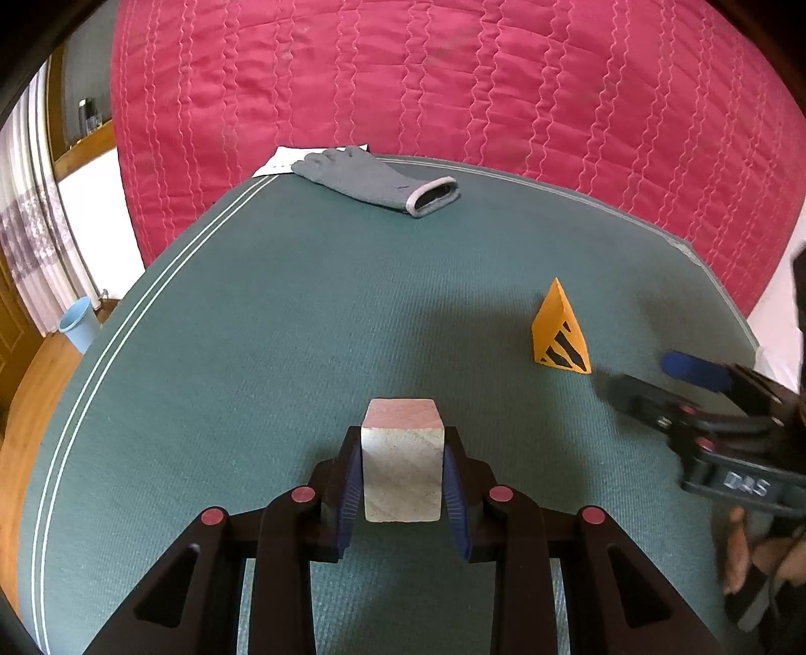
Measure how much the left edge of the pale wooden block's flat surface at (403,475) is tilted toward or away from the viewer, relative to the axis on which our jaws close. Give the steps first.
Normal (right, down, forward): (0.03, 0.00, -1.00)
Line between the fingertips: (1.00, 0.01, 0.01)
Result: Toward the viewer by 2°
